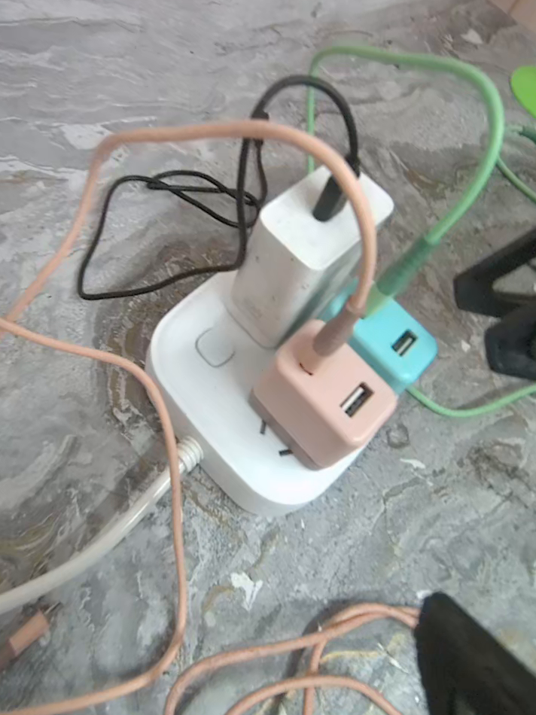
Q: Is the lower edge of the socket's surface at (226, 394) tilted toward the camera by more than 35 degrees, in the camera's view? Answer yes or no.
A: No.
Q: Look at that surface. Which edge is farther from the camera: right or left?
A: The right edge.
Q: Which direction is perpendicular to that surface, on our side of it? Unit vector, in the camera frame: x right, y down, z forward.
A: [0.29, -0.41, -0.87]
